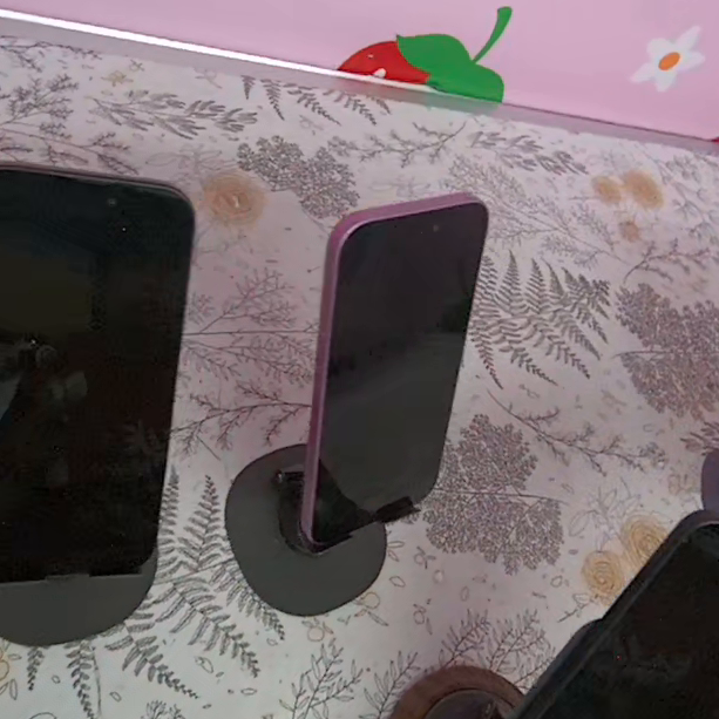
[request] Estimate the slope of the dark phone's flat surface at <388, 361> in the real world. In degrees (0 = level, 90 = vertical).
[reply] 63°
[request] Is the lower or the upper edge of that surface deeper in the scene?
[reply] lower
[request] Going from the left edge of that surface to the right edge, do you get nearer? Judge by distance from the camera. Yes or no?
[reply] no
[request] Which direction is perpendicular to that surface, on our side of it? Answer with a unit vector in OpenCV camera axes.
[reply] [0.54, 0.52, -0.66]
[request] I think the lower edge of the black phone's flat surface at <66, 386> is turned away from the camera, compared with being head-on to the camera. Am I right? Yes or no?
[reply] yes
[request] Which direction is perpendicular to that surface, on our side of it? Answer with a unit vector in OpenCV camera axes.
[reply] [0.33, 0.42, -0.84]
